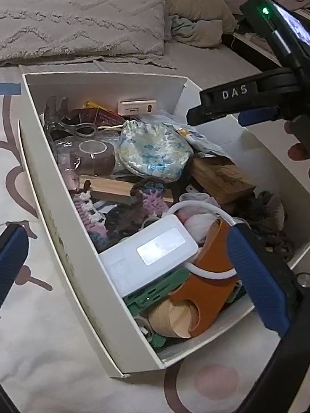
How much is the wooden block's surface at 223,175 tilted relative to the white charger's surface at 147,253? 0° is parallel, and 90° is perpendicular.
33°.
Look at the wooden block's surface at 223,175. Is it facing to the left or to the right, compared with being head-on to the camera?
Right.
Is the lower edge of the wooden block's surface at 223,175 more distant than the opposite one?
Nope.
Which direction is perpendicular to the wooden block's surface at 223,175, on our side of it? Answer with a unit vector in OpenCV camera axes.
x=0.39, y=-0.68, z=-0.62
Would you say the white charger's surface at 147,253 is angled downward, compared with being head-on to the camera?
Nope.
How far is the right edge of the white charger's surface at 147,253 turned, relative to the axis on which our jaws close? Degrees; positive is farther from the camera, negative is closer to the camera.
-9
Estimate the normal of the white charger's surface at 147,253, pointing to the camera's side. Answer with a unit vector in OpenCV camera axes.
x=-0.04, y=-0.44, z=-0.90
